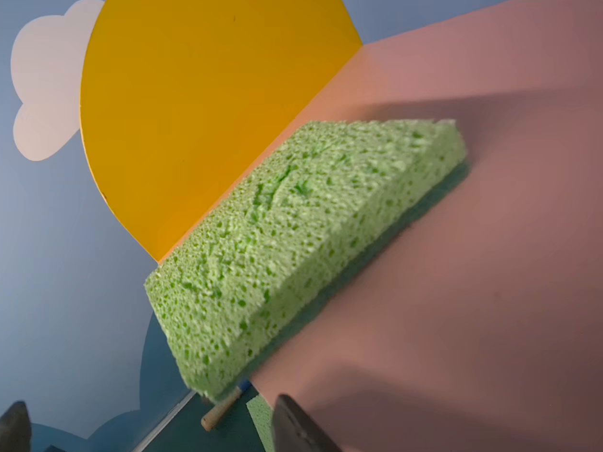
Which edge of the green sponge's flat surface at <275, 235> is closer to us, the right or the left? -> Right
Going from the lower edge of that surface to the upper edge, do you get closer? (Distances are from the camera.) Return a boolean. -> False
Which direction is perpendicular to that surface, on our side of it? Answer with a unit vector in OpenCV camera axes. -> (-0.42, -0.65, -0.64)
